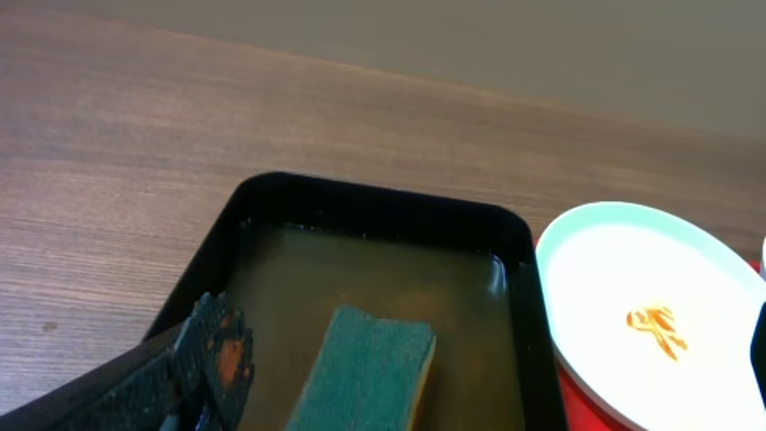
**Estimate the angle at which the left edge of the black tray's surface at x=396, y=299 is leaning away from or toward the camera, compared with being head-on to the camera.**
9 degrees toward the camera.

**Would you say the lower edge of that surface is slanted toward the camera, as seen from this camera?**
Yes.

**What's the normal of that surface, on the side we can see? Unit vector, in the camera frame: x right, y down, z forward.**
x=0.11, y=-0.77, z=-0.63

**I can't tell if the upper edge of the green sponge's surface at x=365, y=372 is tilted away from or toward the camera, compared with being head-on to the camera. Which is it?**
Away from the camera.

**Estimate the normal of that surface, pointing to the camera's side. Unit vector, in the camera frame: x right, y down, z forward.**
x=0.05, y=-0.77, z=-0.64

